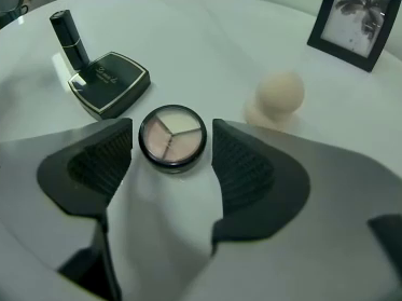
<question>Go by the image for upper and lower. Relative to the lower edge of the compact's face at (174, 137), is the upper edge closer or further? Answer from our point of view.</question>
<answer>Further</answer>
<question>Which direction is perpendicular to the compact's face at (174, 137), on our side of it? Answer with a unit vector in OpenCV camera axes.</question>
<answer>[0.06, -0.27, -0.96]</answer>
